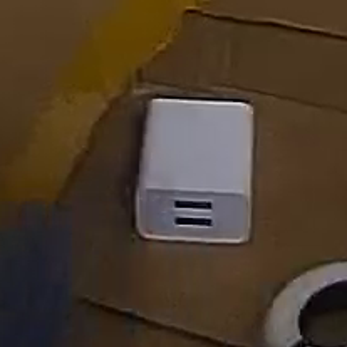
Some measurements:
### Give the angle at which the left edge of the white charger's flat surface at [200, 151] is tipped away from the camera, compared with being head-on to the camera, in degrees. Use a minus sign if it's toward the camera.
-4

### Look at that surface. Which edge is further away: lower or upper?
the upper edge

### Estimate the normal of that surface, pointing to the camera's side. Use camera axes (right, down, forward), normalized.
(0.04, -0.61, -0.79)

